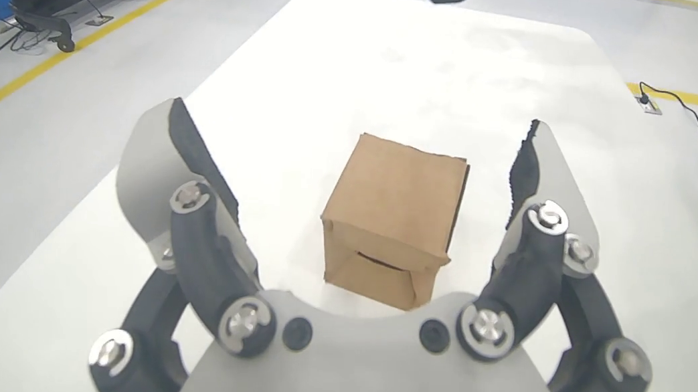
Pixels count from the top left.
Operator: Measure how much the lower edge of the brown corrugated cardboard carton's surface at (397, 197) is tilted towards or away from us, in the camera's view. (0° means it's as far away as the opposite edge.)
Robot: towards by 35°
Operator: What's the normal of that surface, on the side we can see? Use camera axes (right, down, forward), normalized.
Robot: (-0.02, -0.57, -0.82)
